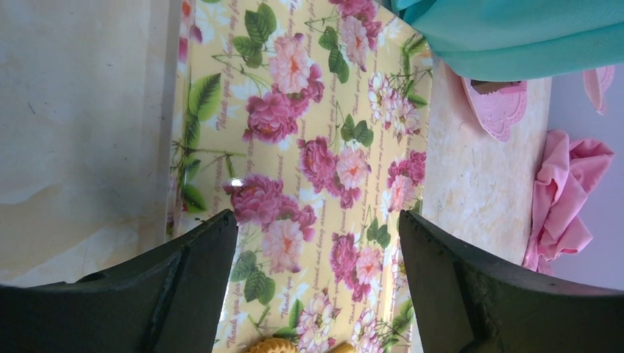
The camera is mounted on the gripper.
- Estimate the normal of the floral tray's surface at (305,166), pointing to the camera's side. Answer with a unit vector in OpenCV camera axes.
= (0.67, 0.06, -0.74)
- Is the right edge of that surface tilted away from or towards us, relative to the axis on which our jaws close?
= away
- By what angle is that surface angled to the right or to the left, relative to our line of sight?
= right by 41°
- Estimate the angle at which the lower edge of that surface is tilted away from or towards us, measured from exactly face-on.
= away by 3°
